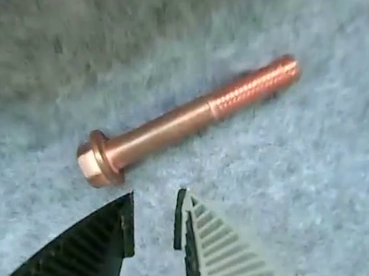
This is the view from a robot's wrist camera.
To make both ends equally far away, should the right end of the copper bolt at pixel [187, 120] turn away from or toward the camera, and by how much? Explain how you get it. Ends: right [299, 65]; left [82, 172]
Axis, left to right (right, down, forward): x=0.90, y=-0.44, z=-0.06
Result: Turn it 2 degrees away from the camera.
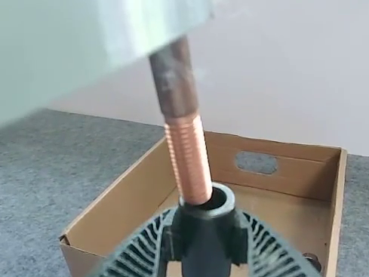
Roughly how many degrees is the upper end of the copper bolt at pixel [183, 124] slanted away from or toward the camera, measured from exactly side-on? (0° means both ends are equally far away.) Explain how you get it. Ends: upper [165, 40]; lower [198, 204]
Axis, lower to upper (right, down, forward): x=-0.17, y=-0.88, z=-0.44
Result: 25 degrees toward.
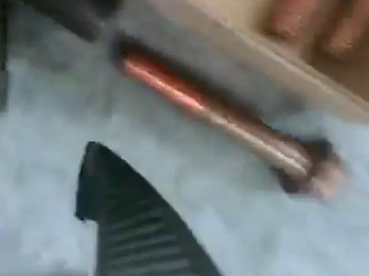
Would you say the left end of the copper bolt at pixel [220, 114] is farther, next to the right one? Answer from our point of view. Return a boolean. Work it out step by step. Ends: left [121, 52]; right [338, 188]
Axis, right to left (right, down, forward): x=-0.80, y=-0.52, z=-0.29
Result: False
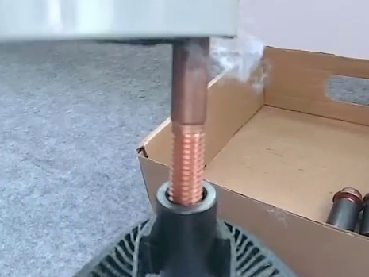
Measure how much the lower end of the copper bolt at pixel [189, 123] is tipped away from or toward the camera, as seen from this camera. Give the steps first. Ends: lower [187, 205]; upper [191, 37]
Axis, upper to lower (right, down, forward): x=-0.02, y=0.92, z=0.38
Result: 21 degrees away.
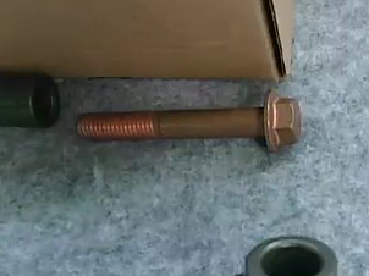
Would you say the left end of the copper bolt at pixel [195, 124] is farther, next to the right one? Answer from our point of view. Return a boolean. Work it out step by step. Ends: left [77, 128]; right [300, 121]
Axis, right to left (right, down, forward): x=-0.94, y=0.05, z=0.35
Result: True
